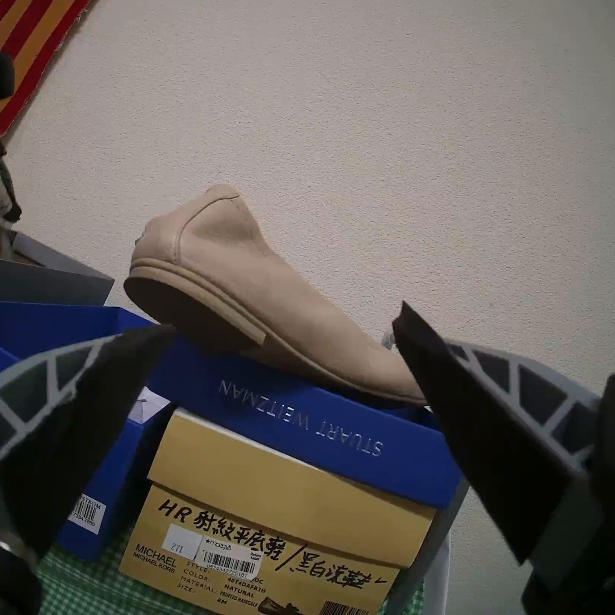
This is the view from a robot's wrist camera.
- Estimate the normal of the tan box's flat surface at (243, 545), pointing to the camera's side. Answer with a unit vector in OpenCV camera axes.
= (0.03, 0.04, -1.00)
